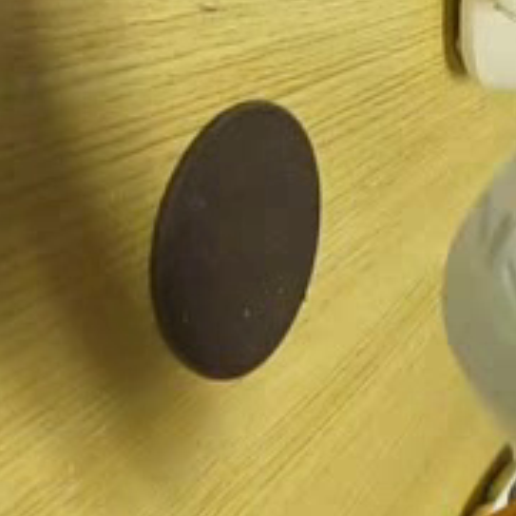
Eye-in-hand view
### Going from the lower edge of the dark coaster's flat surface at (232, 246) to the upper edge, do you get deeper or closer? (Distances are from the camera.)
closer

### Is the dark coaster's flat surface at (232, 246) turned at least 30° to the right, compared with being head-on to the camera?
yep

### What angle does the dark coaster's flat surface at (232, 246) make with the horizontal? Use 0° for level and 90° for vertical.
0°

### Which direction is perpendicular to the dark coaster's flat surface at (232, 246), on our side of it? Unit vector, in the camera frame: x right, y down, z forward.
[0.81, 0.21, -0.55]

